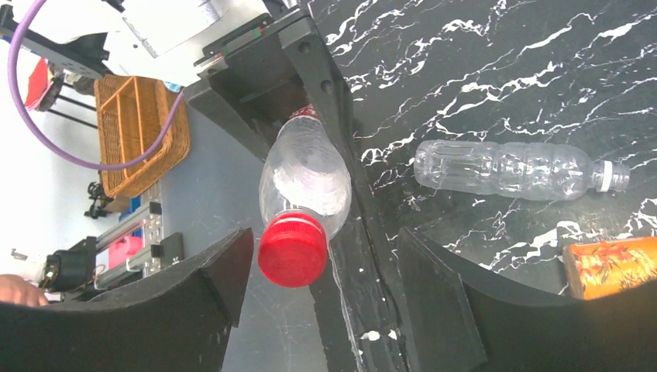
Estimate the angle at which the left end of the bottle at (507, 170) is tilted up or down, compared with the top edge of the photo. 4 degrees up
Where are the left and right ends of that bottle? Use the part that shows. (414, 163) and (629, 178)
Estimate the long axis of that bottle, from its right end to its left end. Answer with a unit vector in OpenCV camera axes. [-0.85, -0.10, 0.52]
